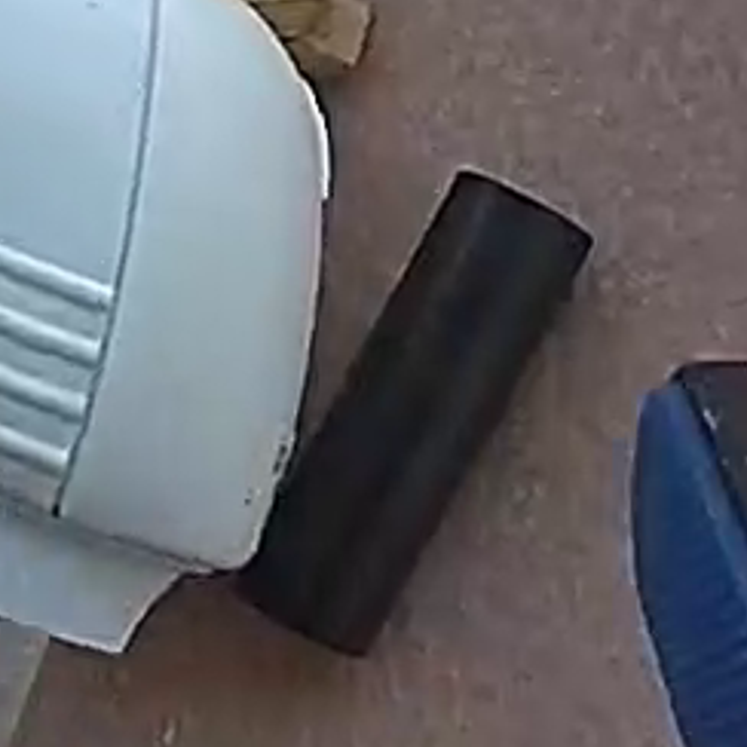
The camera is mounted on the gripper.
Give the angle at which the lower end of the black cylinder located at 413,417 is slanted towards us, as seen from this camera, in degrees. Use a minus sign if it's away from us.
0
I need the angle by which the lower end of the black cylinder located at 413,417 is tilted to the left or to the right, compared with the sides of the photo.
left by 28°
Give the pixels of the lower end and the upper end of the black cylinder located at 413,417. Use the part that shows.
297,633 and 525,198
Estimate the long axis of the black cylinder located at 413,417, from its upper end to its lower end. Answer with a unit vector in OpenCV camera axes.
(-0.46, 0.89, -0.01)
